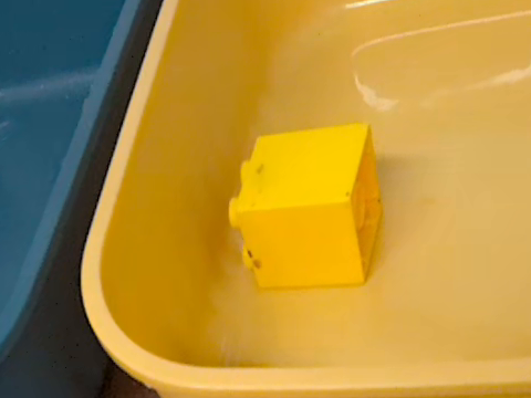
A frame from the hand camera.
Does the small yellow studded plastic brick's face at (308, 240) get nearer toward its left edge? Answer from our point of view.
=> No
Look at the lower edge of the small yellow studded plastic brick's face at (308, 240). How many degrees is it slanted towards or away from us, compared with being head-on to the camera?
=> Away by 40°
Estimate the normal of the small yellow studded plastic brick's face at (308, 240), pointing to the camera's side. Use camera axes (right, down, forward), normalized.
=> [-0.19, 0.61, -0.77]
